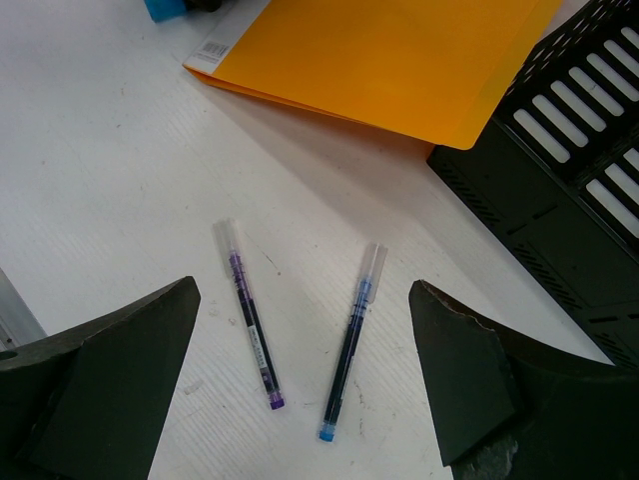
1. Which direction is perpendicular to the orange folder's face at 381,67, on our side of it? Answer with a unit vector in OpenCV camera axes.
[-0.28, -0.40, -0.87]
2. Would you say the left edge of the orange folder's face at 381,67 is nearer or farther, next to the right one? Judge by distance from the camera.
Farther
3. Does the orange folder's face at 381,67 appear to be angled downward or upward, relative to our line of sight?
Up
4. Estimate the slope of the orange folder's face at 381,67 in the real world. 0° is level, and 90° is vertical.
19 degrees
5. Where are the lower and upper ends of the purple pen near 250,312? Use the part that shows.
278,408 and 223,220
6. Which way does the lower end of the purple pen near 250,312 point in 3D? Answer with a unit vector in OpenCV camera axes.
[0.32, 0.89, -0.31]
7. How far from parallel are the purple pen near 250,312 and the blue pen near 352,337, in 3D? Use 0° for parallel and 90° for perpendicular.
36 degrees
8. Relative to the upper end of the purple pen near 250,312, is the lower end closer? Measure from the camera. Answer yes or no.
Yes
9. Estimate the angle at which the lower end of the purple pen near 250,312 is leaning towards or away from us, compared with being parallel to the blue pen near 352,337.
6 degrees towards
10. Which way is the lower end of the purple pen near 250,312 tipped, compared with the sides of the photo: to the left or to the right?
Right
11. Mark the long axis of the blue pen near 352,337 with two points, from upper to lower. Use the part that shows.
378,244 and 324,440
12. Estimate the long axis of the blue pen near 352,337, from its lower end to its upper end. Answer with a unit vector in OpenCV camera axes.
[0.29, -0.90, 0.32]
